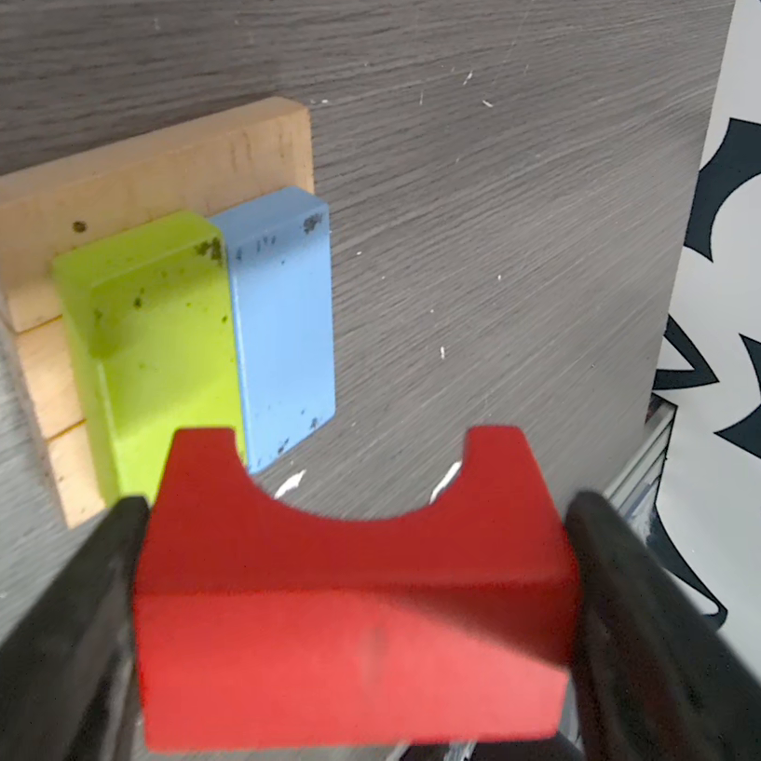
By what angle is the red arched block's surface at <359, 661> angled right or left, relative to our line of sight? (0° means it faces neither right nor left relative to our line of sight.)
7 degrees right.
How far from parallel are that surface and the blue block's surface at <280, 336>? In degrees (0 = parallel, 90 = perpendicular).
41 degrees.
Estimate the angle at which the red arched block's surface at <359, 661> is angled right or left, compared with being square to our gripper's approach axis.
4 degrees right.
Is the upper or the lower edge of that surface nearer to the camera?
Upper.
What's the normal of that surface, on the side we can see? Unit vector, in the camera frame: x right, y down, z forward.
x=0.11, y=0.49, z=-0.86
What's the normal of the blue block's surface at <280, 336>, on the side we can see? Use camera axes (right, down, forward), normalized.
x=0.73, y=0.44, z=-0.53
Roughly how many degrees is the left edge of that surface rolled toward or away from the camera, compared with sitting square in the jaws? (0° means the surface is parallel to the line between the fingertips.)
44 degrees toward.
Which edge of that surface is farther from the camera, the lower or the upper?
Lower.
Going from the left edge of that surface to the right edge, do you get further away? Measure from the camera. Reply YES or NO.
YES
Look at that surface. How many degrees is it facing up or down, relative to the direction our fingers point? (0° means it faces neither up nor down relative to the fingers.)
5 degrees up.
